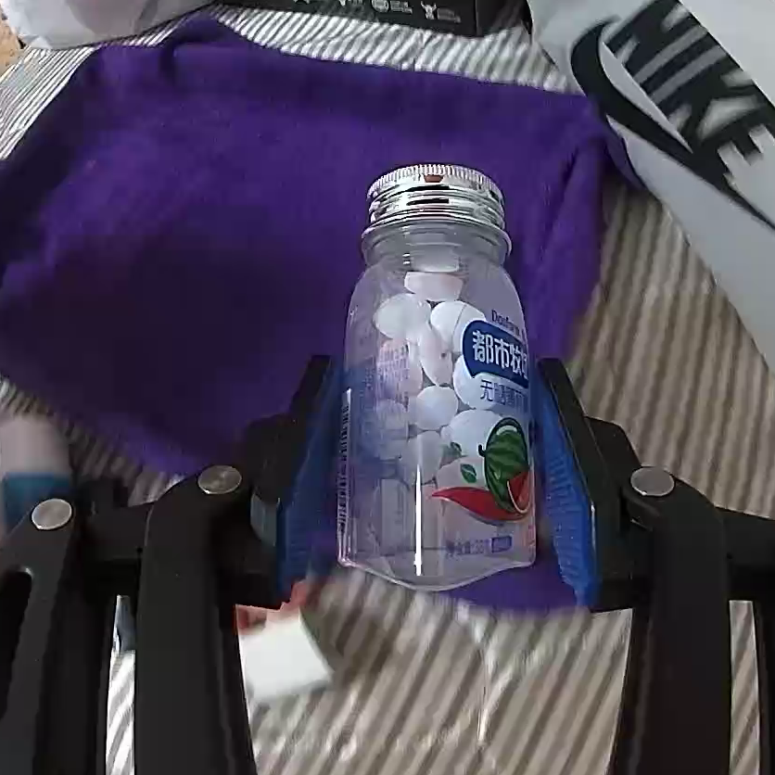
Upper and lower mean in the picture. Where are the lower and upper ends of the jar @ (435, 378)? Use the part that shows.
(434, 589) and (436, 165)

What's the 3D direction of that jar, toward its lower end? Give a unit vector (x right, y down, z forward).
(-0.03, 0.97, -0.24)

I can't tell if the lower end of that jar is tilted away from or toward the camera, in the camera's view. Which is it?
Toward.

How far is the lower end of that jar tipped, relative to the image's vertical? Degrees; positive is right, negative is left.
0

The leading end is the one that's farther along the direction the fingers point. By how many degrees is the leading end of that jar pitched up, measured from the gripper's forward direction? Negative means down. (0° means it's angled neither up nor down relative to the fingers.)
45

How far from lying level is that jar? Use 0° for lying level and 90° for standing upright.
4°.

